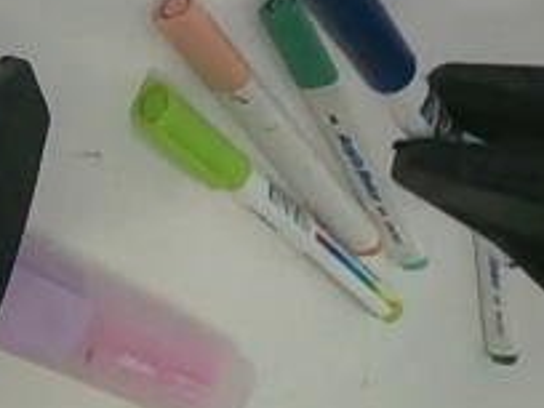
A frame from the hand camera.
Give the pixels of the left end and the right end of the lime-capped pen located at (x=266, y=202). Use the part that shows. (x=133, y=94) and (x=402, y=313)
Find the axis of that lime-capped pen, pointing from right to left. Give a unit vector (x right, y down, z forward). x=-0.52, y=-0.42, z=-0.74
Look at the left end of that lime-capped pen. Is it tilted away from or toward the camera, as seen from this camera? Toward.
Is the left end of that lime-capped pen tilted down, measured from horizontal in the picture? No.
